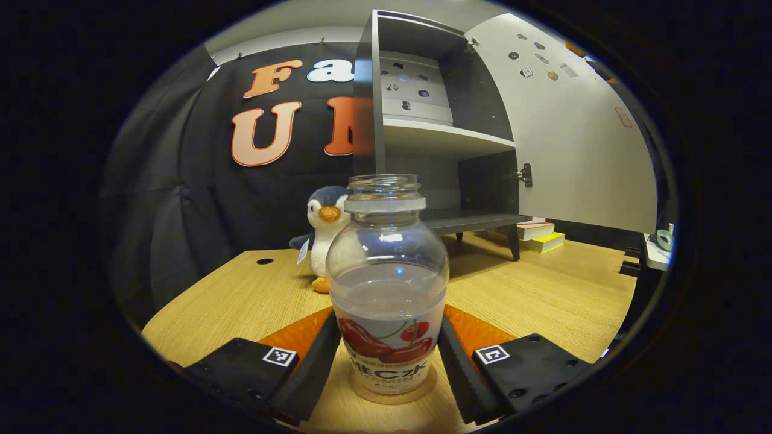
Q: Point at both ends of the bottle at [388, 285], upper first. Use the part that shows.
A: [386, 174] and [388, 394]
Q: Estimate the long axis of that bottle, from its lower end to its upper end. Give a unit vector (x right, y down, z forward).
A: x=-0.01, y=-0.99, z=0.12
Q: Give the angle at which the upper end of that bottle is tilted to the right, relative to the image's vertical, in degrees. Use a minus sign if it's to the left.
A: 0
